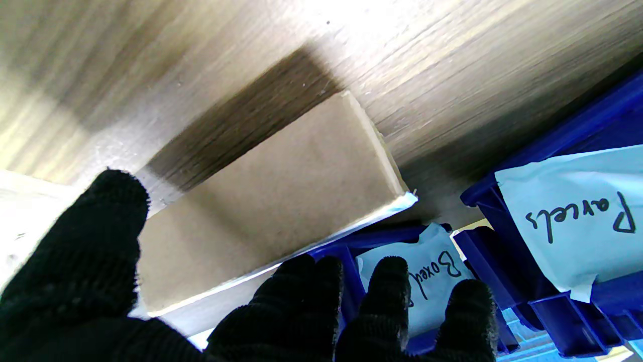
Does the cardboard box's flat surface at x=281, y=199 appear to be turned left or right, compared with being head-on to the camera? Left.
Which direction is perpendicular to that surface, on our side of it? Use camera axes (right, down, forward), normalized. x=-0.33, y=0.02, z=-0.94
